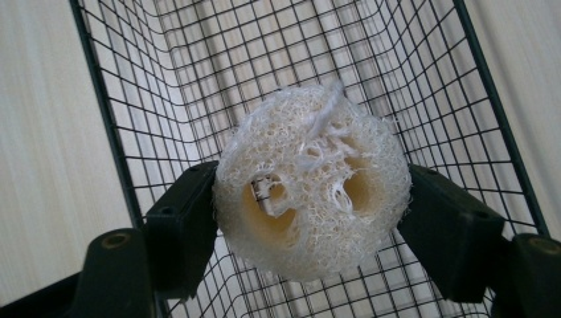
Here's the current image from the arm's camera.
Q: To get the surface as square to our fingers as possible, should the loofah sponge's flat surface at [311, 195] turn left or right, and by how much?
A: 0 degrees
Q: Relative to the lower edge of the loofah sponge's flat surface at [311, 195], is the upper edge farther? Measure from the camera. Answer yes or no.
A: no
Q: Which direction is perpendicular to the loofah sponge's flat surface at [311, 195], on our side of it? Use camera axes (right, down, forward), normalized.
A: x=0.01, y=0.18, z=-0.98
